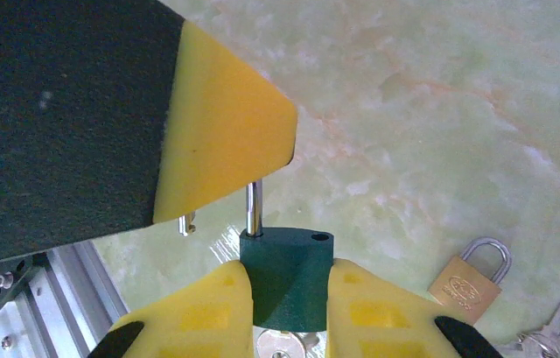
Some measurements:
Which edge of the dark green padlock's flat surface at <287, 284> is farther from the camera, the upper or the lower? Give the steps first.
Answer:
Normal (right, down, forward): [-0.15, 0.14, -0.98]
Result: lower
